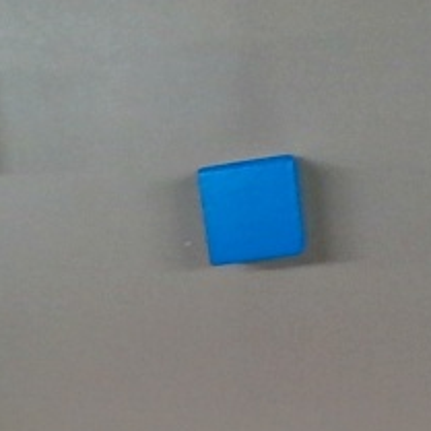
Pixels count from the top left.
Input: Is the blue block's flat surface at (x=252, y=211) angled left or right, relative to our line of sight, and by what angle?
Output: left by 9°
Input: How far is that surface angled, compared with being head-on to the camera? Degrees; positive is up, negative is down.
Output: -3
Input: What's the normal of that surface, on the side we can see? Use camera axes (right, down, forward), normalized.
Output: [-0.20, 0.06, -0.98]
